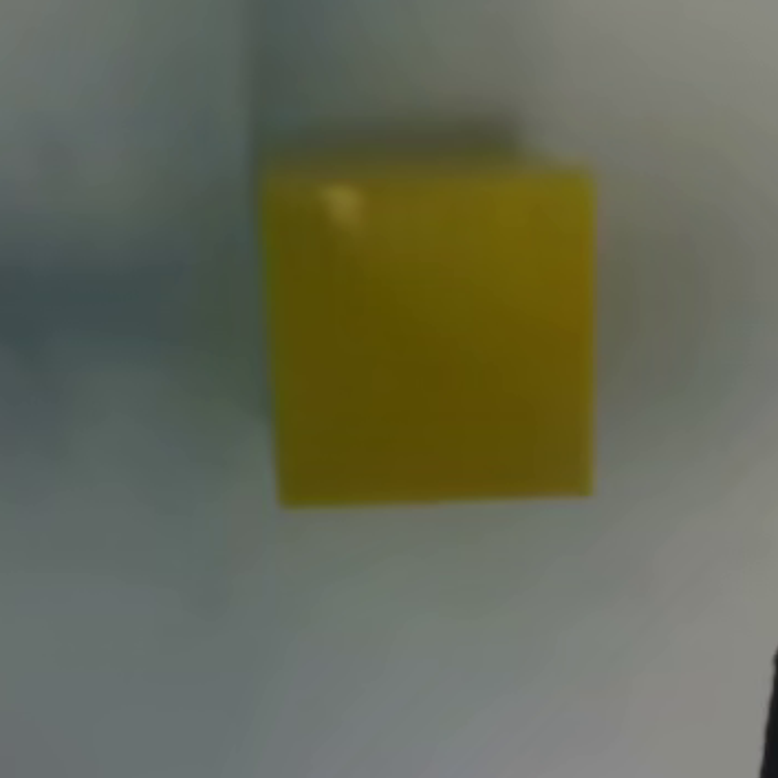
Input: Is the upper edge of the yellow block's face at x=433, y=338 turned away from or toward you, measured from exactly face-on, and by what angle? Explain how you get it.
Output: Normal (right, down, forward): (0.09, 0.24, -0.97)
Result: Toward me by 12 degrees
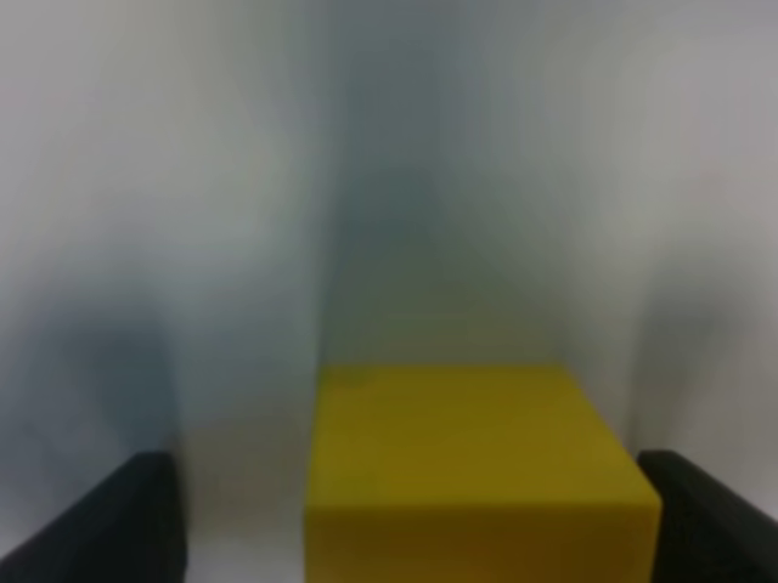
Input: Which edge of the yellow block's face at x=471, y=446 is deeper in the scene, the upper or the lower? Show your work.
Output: Normal (right, down, forward): (0.03, -0.96, -0.28)
Result: The upper edge
